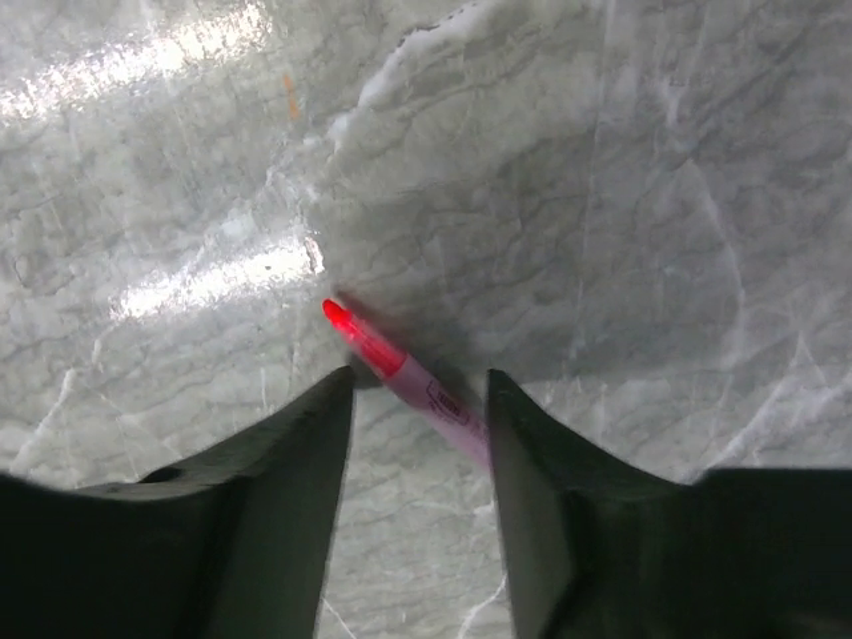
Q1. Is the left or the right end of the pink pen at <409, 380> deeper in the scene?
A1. right

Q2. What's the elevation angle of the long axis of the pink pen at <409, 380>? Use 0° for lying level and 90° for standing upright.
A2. 1 deg

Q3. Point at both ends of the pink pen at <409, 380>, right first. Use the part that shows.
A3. <496, 459> and <322, 302>

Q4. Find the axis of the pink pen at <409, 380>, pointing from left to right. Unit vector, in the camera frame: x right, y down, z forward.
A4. [0.65, 0.65, 0.39]

